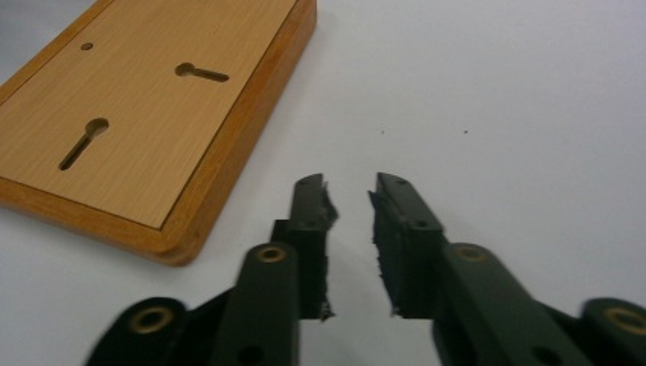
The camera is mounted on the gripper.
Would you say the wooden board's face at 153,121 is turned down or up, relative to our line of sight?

up

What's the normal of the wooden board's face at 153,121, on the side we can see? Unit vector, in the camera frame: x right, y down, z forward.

(0.00, -0.48, -0.88)

